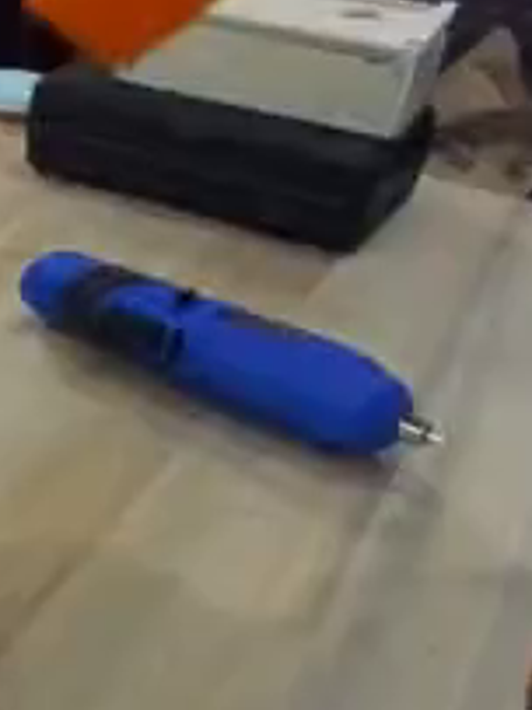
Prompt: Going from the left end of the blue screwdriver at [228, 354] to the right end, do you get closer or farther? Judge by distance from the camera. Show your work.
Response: Ends: right [443, 437]; left [24, 274]
Axis, left to right (right, down, forward): [0.84, 0.34, -0.43]
Result: Closer.

